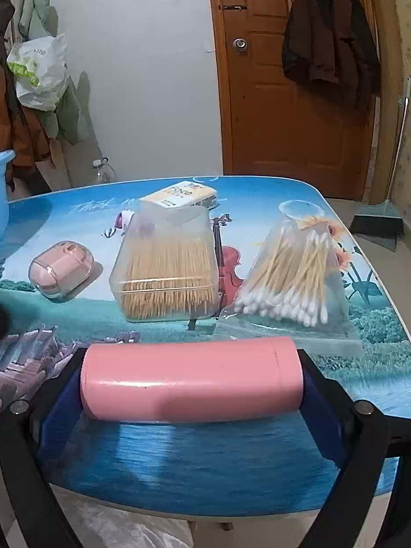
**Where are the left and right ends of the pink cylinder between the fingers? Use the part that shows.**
<80, 384> and <301, 371>

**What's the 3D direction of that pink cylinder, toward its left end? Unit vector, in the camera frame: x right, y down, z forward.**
x=-1.00, y=0.08, z=-0.02

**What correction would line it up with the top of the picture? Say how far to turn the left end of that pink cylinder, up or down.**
Turn it 3° up.

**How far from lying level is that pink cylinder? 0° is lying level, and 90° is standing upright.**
0°.

